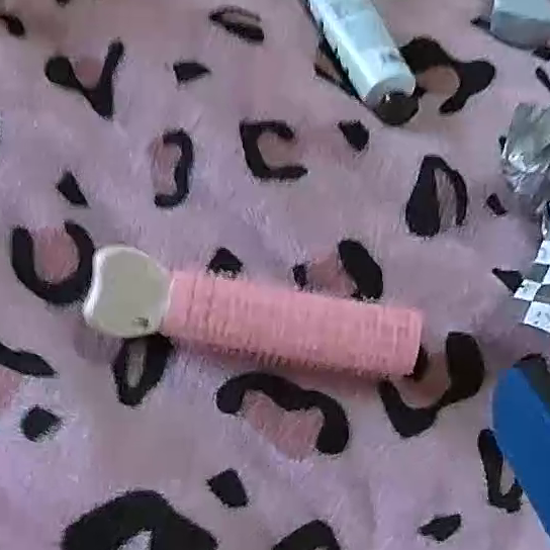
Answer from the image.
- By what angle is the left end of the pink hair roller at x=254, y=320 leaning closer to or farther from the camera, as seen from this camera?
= 7° closer.
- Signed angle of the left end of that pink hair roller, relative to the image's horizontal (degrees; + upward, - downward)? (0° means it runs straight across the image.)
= 12
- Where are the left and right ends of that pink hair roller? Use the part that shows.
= x=88, y=283 and x=420, y=351
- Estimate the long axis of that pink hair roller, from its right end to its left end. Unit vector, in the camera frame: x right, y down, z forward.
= x=-0.97, y=-0.21, z=-0.13
